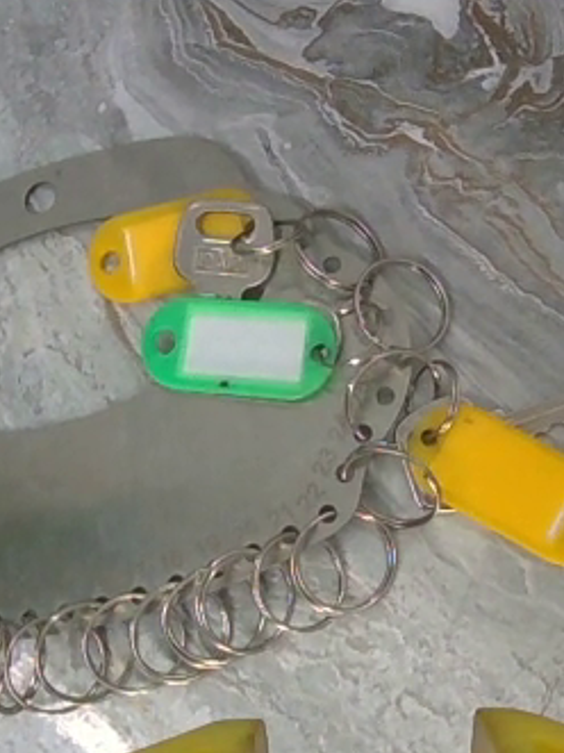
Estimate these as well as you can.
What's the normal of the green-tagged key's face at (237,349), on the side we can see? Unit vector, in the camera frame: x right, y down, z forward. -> [-0.35, -0.14, -0.93]
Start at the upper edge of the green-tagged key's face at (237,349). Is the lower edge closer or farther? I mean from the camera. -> Closer.
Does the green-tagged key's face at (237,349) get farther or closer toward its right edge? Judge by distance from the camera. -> Closer.
